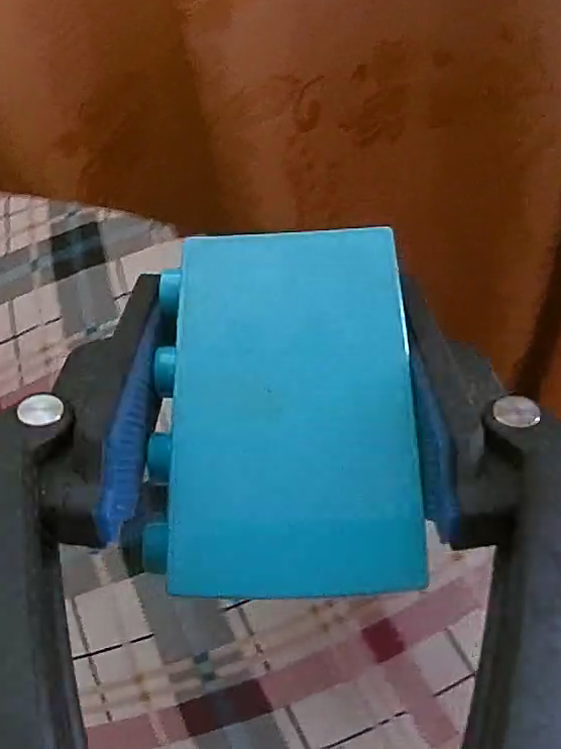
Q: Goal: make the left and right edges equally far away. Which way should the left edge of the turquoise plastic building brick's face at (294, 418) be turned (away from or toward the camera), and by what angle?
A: Turn it 1° toward the camera.
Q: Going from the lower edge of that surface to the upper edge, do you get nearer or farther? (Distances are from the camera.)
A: Farther.
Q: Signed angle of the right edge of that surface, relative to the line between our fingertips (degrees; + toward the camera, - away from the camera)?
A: 3
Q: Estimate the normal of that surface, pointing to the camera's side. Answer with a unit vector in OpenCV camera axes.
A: [-0.04, -0.34, -0.94]
